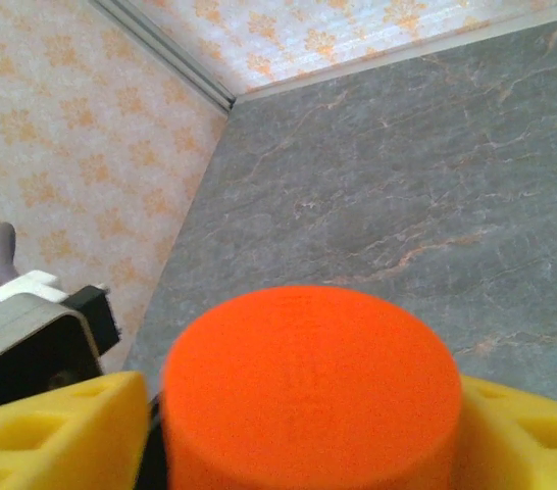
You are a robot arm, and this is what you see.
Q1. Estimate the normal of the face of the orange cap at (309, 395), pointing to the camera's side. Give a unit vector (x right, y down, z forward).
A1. x=0.00, y=-0.87, z=-0.50

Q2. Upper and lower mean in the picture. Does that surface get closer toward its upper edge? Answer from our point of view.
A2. No.

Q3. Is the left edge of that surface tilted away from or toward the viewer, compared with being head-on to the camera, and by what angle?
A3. 3° toward the viewer.

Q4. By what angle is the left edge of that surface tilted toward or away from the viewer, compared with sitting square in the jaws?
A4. 1° toward the viewer.

